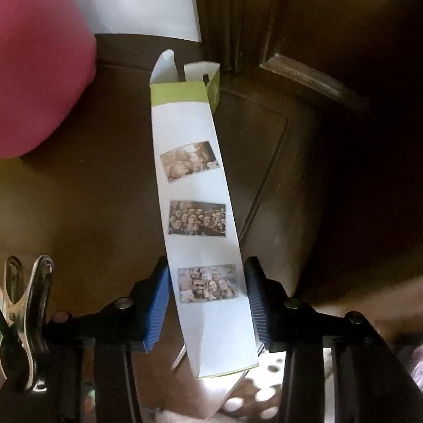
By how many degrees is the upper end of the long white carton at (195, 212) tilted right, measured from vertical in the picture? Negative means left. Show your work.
Ends: upper (175, 49); lower (222, 374)
Result: -8
